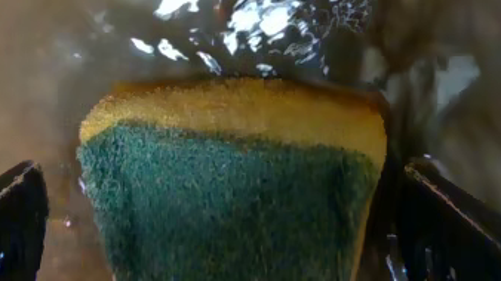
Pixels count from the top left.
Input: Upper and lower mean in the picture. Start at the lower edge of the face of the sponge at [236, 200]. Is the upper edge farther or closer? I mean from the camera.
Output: closer
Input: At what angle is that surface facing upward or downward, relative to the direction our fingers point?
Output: upward by 19 degrees
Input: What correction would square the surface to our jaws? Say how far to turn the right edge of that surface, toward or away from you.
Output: turn it away from me by 7 degrees
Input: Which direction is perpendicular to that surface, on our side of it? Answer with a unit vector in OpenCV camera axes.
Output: [-0.07, 0.35, -0.93]
